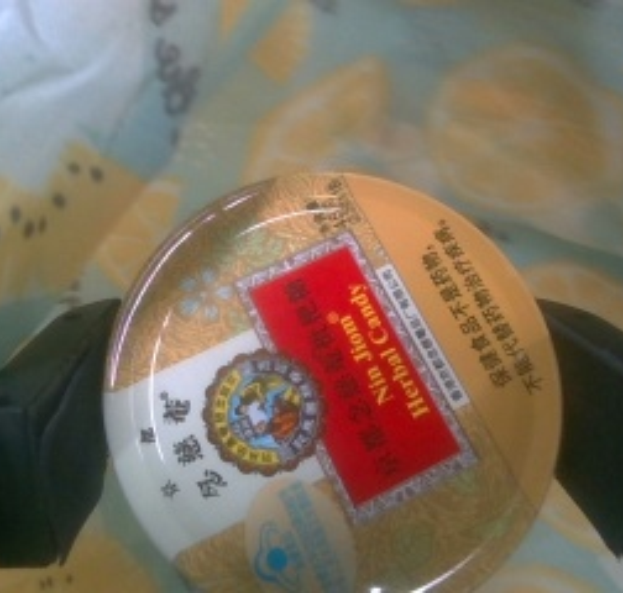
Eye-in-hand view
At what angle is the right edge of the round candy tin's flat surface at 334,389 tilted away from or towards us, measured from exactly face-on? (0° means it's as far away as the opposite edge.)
away by 7°
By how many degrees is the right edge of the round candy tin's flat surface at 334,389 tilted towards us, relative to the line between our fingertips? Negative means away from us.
0
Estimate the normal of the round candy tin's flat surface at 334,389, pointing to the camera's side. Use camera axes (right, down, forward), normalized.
(0.08, -0.19, -0.98)
